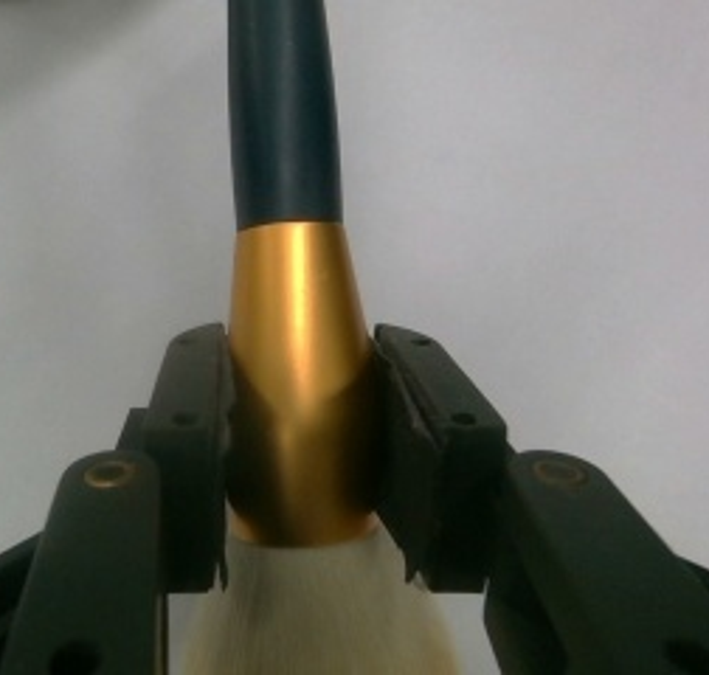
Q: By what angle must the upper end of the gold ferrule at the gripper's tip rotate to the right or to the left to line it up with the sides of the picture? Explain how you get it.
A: Ends: upper [299, 222]; lower [299, 544]
Result: 0°
